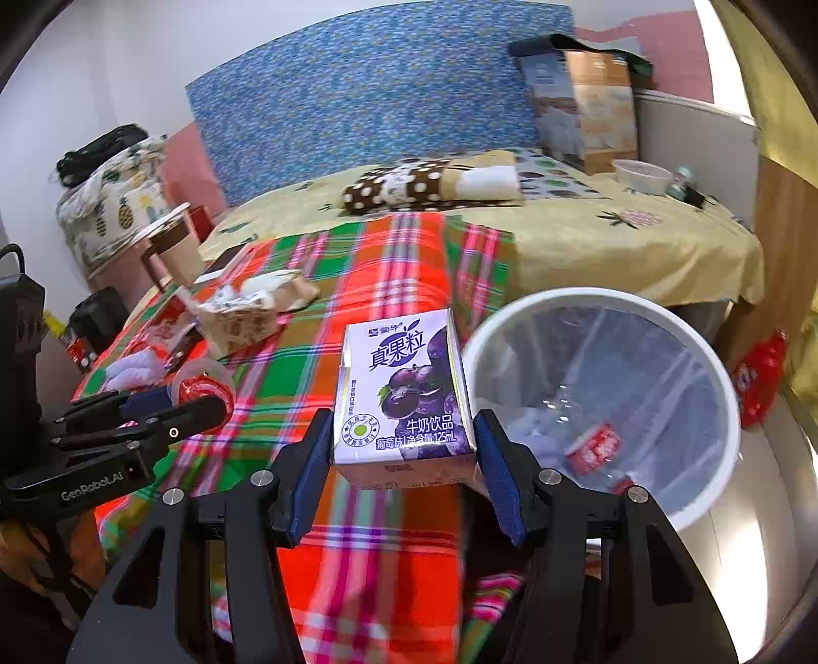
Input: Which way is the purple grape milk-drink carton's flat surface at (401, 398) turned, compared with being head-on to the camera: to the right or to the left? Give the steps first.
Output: Normal (right, down, forward): x=-0.18, y=-0.68, z=-0.72
Result: Left.
